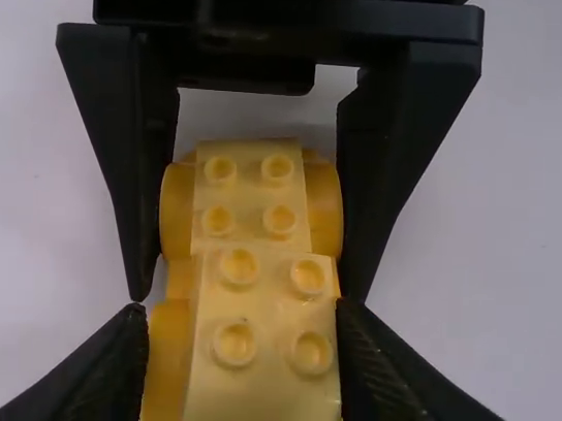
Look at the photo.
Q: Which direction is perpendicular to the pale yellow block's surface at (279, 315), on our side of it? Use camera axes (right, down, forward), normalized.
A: [0.15, -0.40, -0.90]
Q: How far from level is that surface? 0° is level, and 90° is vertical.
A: 7°
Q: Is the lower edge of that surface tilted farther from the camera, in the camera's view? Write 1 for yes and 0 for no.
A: 0
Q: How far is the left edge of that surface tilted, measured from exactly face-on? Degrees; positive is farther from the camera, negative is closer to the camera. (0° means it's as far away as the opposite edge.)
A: -9
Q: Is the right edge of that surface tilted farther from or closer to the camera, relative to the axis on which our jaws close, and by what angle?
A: 4° farther from the camera
